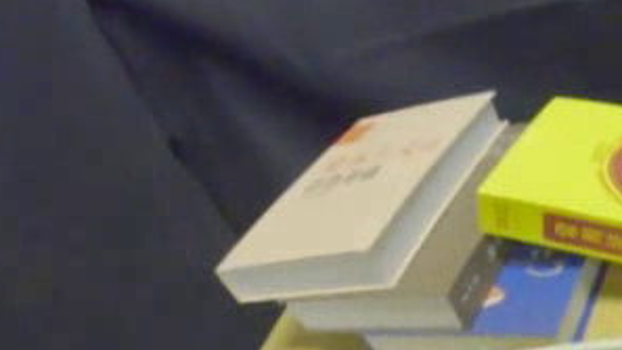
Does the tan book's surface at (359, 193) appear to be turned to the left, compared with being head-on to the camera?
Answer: yes
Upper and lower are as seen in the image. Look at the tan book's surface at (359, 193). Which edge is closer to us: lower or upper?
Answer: lower
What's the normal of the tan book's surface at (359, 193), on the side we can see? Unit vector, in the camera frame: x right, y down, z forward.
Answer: (-0.47, -0.81, -0.33)
